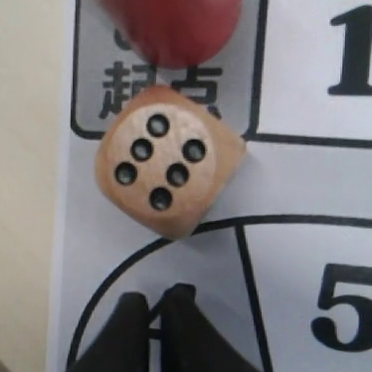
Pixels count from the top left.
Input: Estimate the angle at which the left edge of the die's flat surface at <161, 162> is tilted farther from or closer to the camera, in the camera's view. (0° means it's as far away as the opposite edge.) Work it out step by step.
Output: Normal (right, down, forward): (-0.06, 0.01, -1.00)
Result: farther by 6°
